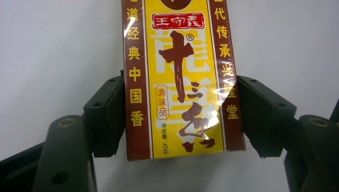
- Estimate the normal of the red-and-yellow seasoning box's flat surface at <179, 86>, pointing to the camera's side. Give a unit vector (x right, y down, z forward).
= [0.09, -0.17, -0.98]
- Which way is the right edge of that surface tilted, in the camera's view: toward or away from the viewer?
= away
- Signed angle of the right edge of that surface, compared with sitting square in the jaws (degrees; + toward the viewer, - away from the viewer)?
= -5
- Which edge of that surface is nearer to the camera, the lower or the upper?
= the lower edge
